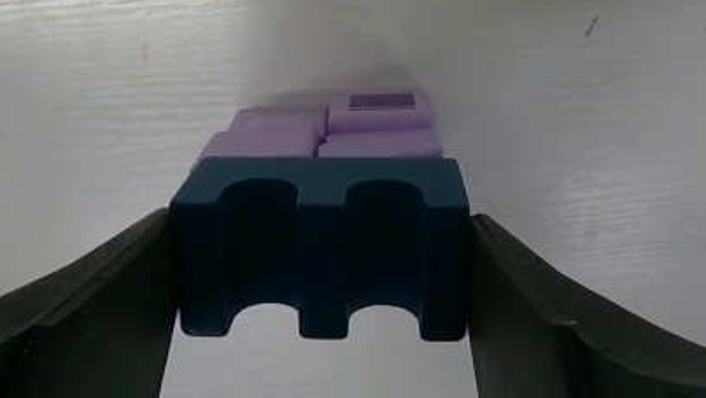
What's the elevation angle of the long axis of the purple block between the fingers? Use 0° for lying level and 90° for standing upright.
2 degrees

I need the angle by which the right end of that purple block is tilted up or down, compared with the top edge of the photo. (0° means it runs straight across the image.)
Up by 2 degrees

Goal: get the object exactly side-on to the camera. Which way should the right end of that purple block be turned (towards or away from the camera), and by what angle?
Turn it towards the camera by 3 degrees

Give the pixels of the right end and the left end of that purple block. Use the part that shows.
(442, 142) and (317, 147)

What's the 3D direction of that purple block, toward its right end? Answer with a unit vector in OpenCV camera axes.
[1.00, -0.04, 0.01]

